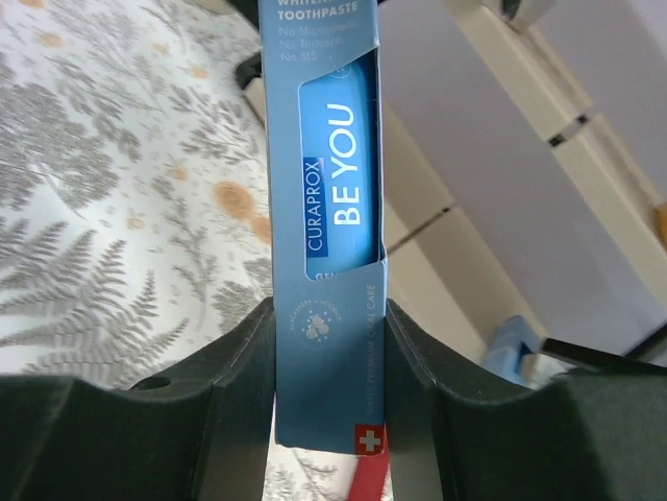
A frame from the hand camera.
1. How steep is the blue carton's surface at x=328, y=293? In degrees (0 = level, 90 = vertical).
52°
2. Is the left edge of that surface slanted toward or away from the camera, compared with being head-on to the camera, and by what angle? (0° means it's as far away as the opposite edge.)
4° away
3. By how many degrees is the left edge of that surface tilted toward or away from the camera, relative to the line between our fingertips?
3° away
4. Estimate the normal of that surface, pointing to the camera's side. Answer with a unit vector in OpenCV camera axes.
x=-0.06, y=0.01, z=-1.00
